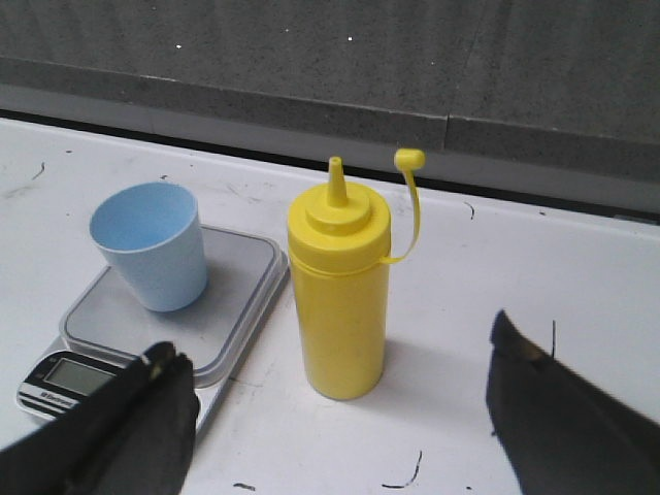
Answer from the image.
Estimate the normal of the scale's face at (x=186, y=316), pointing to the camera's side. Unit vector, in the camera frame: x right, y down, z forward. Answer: x=-0.05, y=-0.69, z=-0.72
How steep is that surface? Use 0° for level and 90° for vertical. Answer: 1 degree
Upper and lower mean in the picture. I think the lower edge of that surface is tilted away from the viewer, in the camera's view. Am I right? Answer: nope
